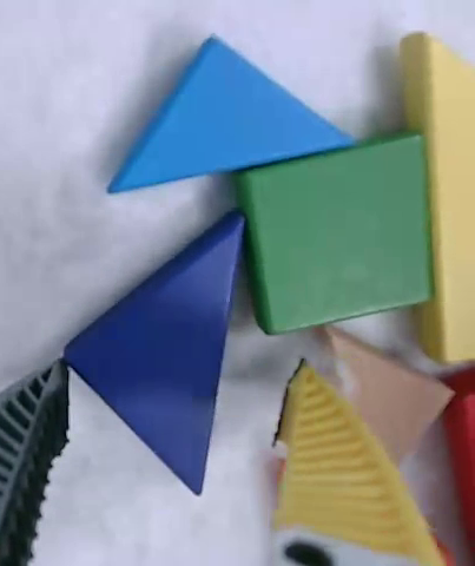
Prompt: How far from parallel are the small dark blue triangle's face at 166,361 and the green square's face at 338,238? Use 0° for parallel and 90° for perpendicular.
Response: 4 degrees

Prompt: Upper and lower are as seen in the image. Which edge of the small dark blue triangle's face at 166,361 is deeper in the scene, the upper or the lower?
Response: the lower edge

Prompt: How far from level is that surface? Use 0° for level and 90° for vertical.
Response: 3 degrees

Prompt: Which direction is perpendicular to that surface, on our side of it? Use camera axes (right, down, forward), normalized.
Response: (0.19, 0.26, -0.95)

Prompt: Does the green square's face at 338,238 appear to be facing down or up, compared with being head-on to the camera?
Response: down

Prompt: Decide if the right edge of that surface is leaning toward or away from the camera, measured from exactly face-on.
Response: away from the camera

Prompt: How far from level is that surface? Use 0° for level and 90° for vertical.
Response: 1 degree

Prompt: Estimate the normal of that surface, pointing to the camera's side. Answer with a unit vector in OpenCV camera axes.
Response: (0.26, 0.25, -0.93)

